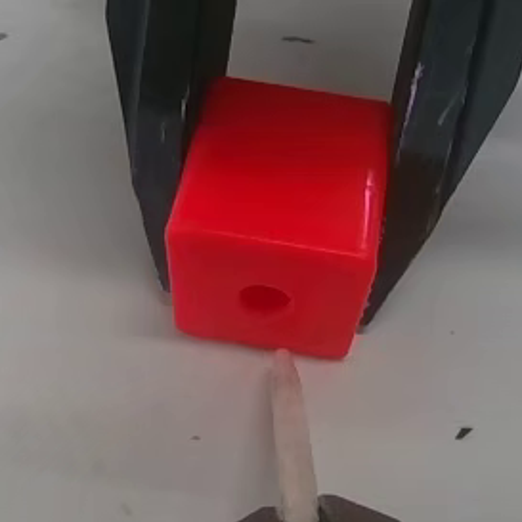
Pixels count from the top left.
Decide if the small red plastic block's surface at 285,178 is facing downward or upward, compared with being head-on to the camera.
up
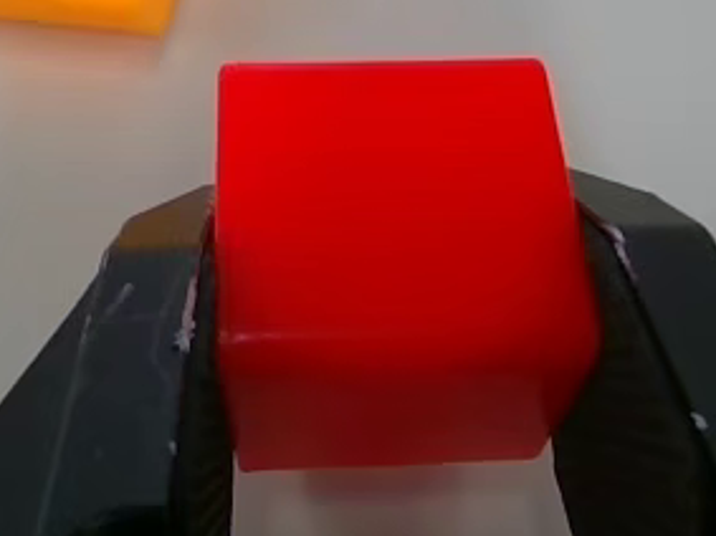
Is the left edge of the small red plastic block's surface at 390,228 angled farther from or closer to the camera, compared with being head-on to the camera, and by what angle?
closer by 5 deg
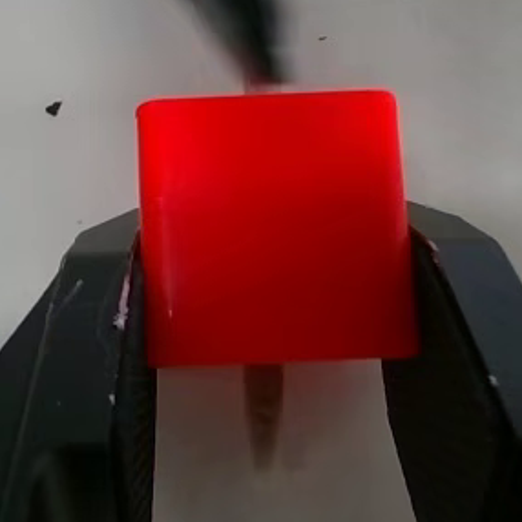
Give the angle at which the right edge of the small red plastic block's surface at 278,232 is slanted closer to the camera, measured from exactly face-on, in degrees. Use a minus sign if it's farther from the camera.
-4
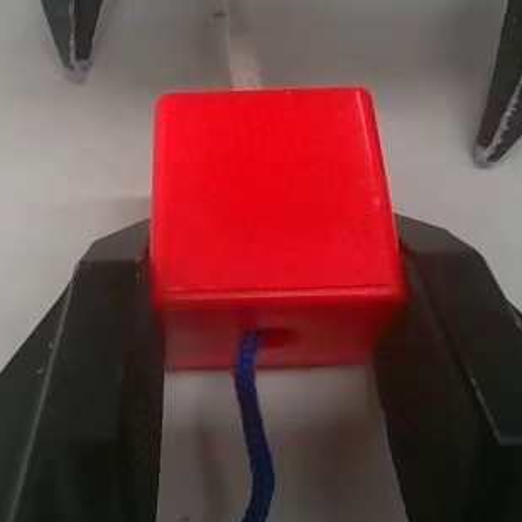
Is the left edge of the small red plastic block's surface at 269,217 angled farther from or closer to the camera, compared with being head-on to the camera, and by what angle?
closer by 2 deg
